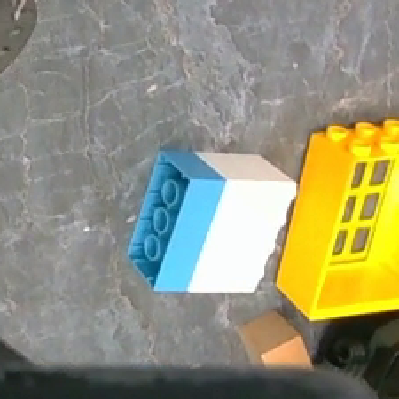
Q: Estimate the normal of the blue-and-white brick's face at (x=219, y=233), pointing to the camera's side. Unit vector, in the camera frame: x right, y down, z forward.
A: x=0.48, y=0.48, z=-0.74
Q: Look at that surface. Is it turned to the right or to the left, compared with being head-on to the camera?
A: Right
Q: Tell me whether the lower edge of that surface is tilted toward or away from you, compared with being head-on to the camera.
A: Away
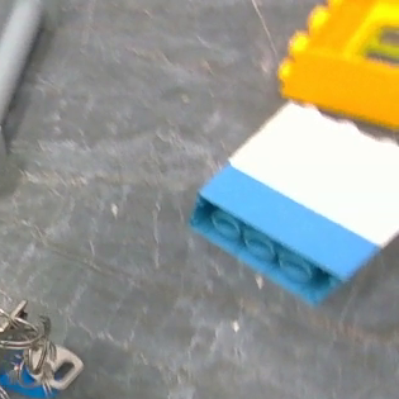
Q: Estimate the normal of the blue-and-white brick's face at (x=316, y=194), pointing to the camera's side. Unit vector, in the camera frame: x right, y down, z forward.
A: x=0.12, y=-0.51, z=-0.85
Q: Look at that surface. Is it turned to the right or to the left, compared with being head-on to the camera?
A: Right
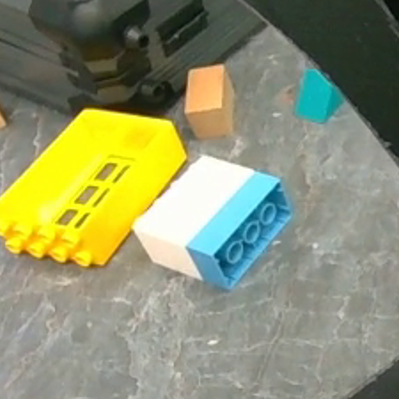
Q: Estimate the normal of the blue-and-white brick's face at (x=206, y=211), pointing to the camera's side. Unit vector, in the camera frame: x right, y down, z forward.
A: x=-0.32, y=-0.68, z=-0.66
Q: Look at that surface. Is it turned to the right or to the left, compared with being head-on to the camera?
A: Left
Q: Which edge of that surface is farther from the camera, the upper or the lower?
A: Upper
